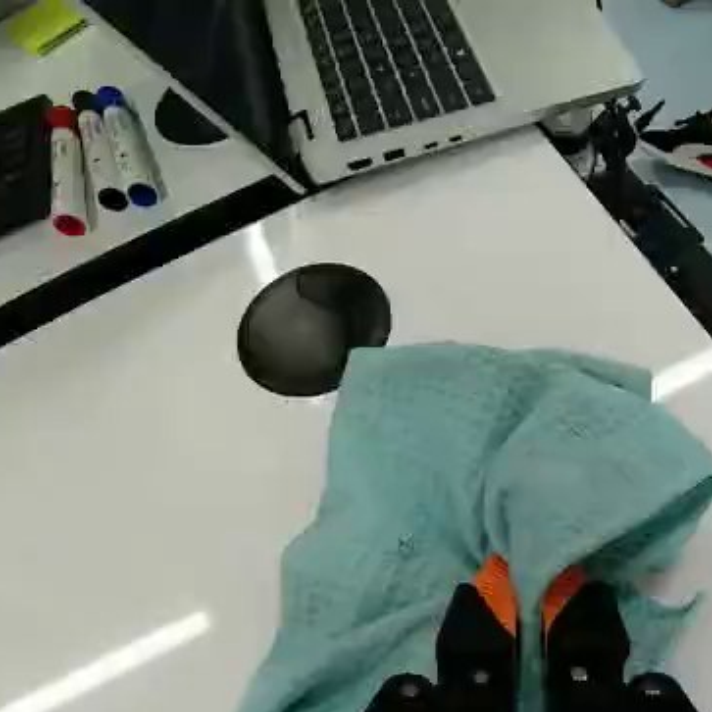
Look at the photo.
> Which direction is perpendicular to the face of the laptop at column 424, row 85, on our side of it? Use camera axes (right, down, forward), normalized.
(-0.33, -0.54, -0.77)
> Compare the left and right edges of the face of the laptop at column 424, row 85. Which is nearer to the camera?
The right edge.
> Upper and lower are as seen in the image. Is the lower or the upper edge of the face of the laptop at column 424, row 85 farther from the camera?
The upper edge.
